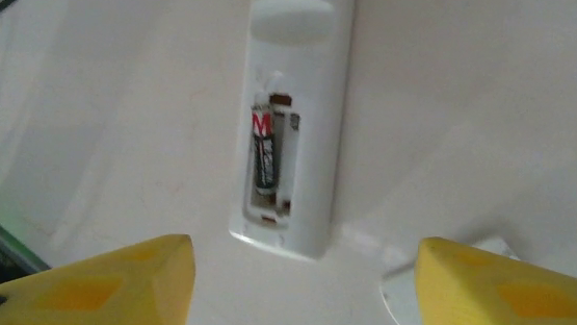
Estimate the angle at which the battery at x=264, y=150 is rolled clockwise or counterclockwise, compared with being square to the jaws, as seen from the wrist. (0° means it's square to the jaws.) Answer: CCW by 2°.
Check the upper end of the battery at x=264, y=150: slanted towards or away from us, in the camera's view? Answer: Towards.
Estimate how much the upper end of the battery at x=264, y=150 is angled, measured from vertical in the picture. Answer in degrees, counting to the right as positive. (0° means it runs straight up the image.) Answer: -3
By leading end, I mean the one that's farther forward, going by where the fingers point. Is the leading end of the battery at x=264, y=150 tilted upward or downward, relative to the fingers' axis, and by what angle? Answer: Up by 74°.
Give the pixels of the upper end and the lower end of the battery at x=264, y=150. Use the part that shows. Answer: x=262, y=103 and x=266, y=197
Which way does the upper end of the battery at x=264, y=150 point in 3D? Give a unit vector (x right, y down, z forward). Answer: x=-0.03, y=-0.95, z=-0.32
